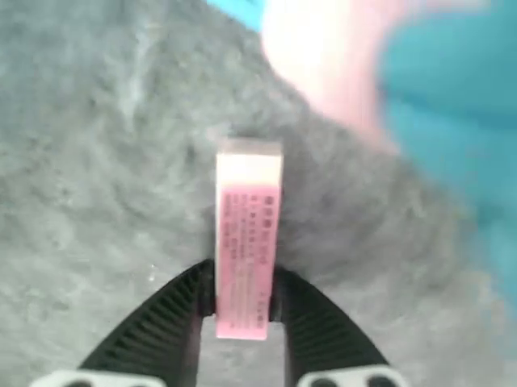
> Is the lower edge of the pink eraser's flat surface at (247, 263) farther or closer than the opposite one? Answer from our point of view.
Farther
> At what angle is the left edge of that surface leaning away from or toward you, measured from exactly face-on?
Away by 5 degrees
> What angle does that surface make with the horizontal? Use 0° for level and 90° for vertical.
4 degrees
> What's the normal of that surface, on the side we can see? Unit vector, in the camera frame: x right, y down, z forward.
(-0.05, 0.47, -0.88)
